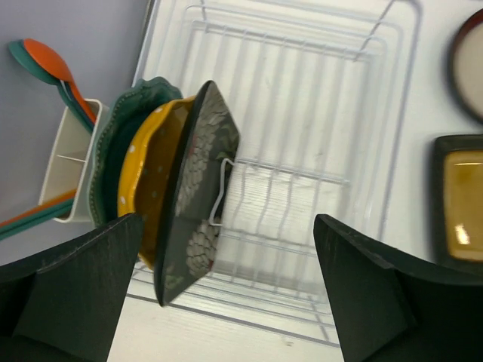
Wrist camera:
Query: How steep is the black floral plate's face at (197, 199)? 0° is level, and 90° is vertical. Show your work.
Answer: Normal (right, down, forward): [0.97, 0.19, -0.15]
Up: [-0.04, -0.12, -0.99]
Result: 85°
